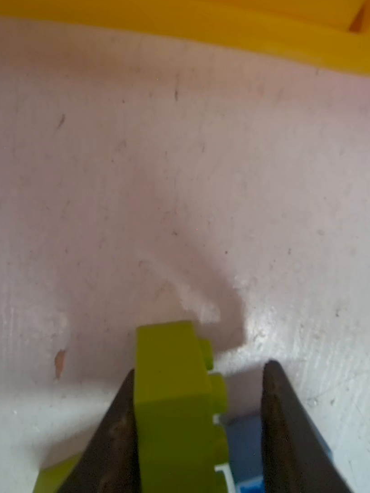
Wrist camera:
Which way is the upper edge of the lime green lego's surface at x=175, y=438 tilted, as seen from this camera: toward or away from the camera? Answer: Toward
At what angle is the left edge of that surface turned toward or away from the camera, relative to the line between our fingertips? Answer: Toward by 4°
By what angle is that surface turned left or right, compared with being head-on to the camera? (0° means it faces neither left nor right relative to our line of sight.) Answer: Right by 4°
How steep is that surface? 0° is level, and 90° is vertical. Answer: 7°
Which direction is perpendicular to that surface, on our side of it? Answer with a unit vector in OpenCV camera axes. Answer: [0.09, 0.19, -0.98]
